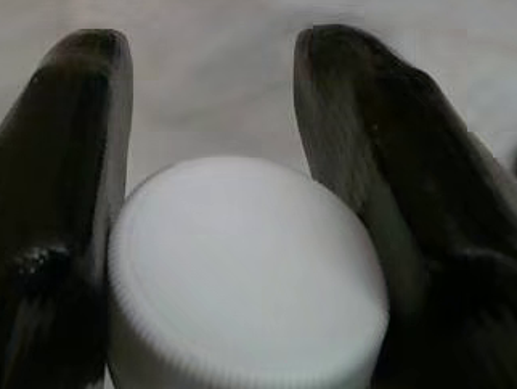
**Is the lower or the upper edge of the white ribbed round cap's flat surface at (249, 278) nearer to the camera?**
lower

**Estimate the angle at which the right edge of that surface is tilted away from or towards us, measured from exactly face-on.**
away by 7 degrees

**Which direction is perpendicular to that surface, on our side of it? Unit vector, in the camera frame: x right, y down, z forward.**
[0.11, -0.61, -0.79]

